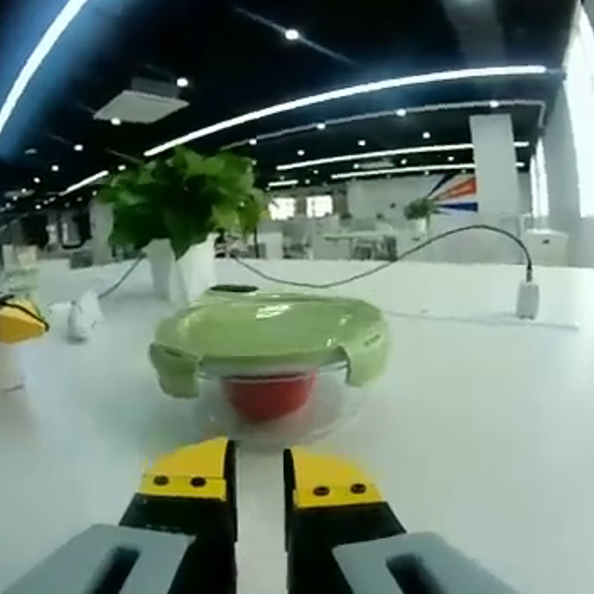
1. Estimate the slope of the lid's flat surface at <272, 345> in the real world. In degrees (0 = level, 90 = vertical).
1°
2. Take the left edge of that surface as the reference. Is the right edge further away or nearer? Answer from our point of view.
Nearer
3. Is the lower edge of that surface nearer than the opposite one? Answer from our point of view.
Yes
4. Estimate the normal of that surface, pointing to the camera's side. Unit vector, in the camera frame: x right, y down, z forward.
x=-0.07, y=-0.98, z=-0.20
